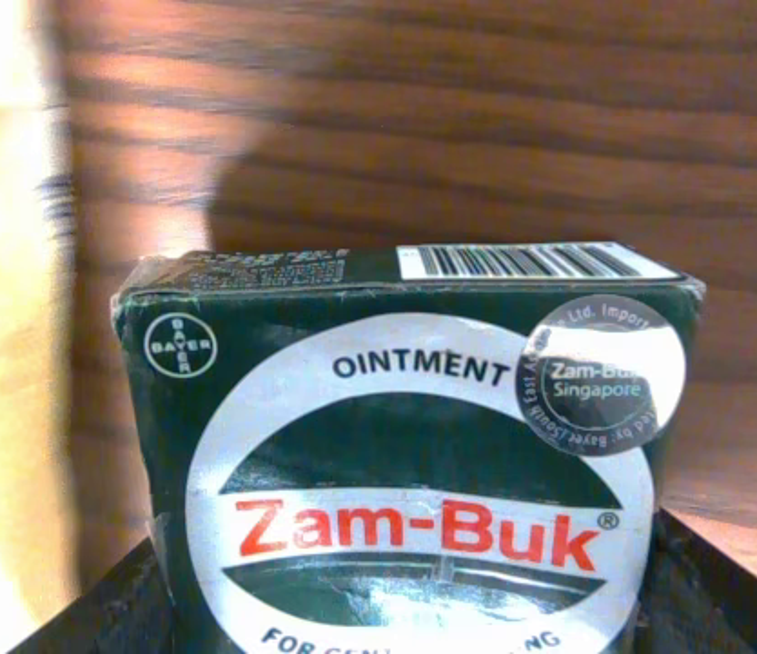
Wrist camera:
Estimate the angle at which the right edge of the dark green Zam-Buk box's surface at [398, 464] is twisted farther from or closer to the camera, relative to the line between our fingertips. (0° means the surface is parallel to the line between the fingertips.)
0 deg

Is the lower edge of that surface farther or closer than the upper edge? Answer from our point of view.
Farther

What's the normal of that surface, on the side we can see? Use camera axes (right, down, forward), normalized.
(-0.02, 0.30, -0.96)

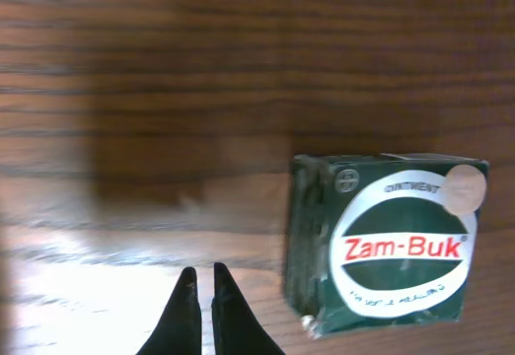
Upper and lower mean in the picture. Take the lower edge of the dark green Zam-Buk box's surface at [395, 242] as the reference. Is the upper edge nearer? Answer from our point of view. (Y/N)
Y

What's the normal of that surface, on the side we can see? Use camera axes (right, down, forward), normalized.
(0.31, 0.15, -0.94)

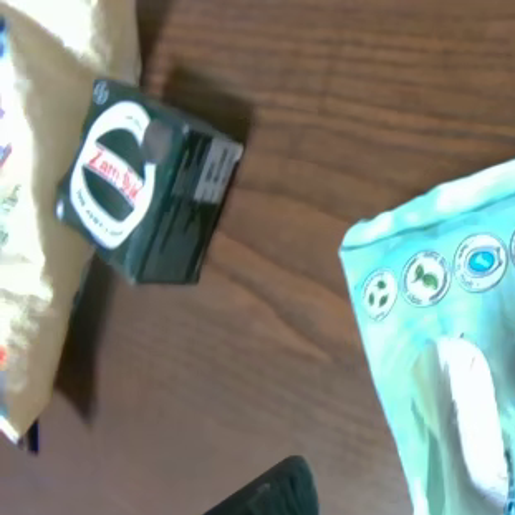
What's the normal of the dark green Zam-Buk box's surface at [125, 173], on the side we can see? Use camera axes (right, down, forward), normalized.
(-0.81, -0.09, -0.59)

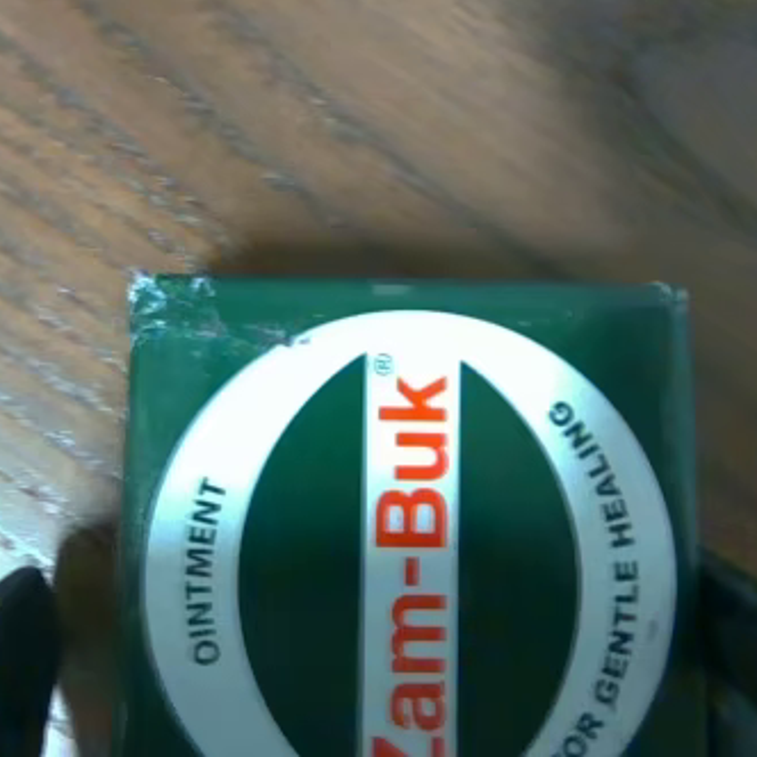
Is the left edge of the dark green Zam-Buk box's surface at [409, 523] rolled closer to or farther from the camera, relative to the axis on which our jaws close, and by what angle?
Closer by 2 deg

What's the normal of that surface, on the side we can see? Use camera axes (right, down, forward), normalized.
(0.10, -0.07, -0.99)

